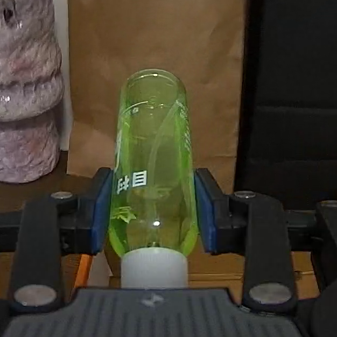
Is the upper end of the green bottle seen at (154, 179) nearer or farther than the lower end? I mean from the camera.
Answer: Farther
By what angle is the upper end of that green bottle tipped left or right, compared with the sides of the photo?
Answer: 0 degrees
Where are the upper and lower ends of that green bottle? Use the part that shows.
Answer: (154, 69) and (154, 288)
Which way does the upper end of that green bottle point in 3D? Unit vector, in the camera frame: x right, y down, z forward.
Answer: (-0.02, -0.80, 0.60)
